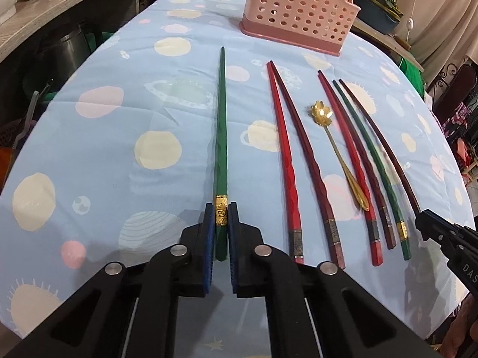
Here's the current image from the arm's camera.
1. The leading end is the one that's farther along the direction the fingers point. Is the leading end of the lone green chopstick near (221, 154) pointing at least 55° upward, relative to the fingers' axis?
no
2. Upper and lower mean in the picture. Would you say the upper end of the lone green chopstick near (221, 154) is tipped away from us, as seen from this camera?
yes
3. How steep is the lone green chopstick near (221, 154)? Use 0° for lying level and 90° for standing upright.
2°
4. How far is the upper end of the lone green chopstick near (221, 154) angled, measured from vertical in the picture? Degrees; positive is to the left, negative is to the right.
0
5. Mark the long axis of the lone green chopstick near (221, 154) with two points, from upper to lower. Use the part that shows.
(221, 47) and (220, 261)
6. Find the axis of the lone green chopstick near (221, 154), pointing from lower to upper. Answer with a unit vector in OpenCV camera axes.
x=-0.04, y=-0.87, z=0.48
